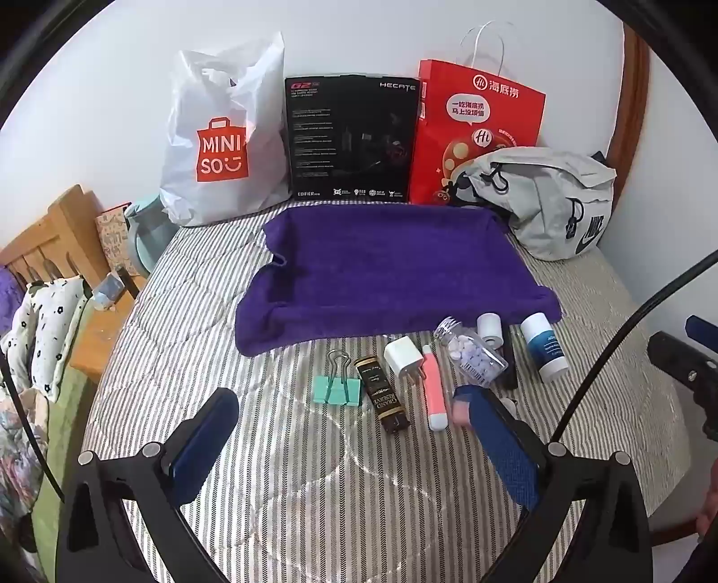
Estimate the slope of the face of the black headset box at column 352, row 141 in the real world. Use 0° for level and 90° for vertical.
89°
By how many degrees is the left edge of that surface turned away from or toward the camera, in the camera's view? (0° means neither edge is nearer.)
0°
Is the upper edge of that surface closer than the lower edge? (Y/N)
Y
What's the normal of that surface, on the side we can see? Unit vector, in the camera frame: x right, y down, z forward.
x=0.02, y=0.72, z=-0.69
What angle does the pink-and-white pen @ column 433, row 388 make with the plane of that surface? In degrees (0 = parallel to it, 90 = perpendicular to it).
89°
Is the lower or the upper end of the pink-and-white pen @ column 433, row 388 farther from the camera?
the upper end
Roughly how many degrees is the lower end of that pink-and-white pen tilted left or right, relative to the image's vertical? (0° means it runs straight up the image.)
right by 9°
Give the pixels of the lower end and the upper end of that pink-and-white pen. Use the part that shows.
column 439, row 431 and column 426, row 345
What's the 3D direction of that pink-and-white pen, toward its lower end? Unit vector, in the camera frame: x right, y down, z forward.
x=0.01, y=0.72, z=-0.70
